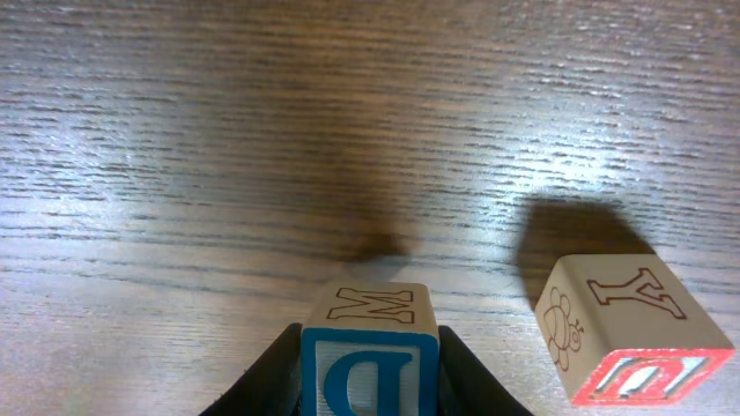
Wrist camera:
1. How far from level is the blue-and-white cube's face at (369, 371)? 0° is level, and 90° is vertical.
29 degrees.
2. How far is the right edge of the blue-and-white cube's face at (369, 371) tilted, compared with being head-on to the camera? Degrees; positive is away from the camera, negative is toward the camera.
-2
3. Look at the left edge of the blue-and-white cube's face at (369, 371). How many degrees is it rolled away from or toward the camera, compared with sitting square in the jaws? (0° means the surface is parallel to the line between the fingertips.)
2 degrees away.
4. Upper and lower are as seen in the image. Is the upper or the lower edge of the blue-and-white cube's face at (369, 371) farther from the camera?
Lower.
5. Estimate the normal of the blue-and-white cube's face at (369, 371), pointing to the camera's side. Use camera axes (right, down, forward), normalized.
(-0.03, 0.17, -0.99)
